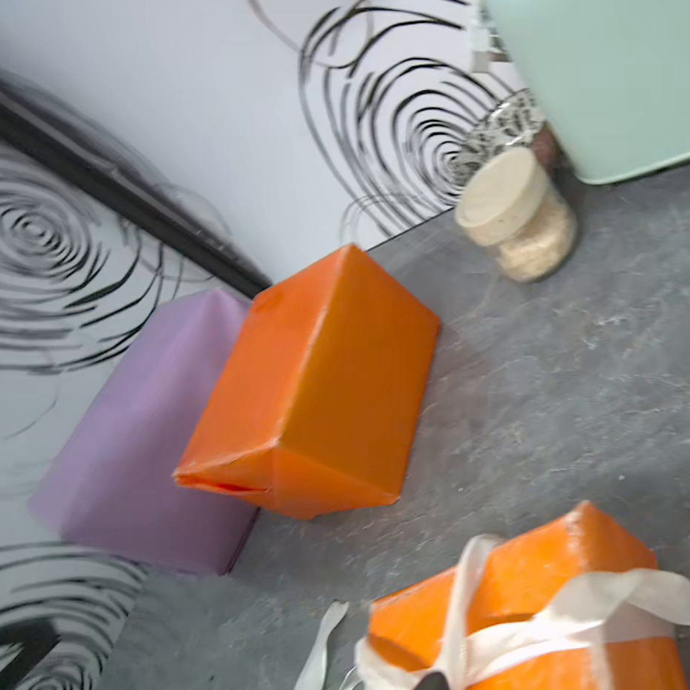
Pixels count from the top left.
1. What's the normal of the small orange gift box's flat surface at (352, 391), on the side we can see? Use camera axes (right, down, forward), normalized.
[0.59, -0.26, -0.77]
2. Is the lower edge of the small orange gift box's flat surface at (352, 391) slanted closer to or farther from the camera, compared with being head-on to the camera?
closer
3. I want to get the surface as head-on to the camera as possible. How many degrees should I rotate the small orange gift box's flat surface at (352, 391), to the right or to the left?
turn it 37° left
